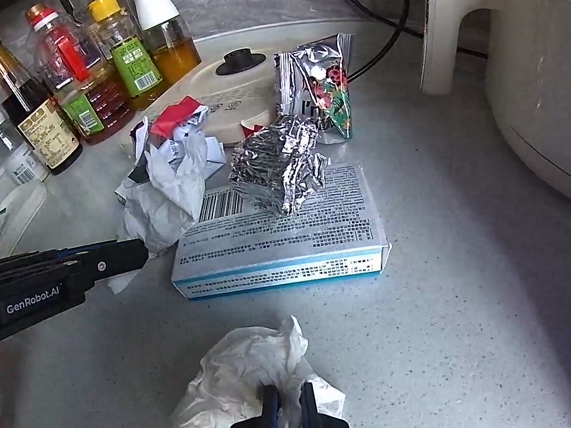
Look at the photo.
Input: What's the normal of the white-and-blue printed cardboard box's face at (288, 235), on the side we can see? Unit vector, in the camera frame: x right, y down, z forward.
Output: x=-0.22, y=-0.66, z=-0.72
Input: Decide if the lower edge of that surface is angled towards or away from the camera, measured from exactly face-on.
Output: Towards.
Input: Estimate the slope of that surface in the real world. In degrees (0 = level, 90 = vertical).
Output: 2°.
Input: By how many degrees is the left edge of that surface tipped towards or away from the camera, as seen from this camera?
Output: Away by 16°.
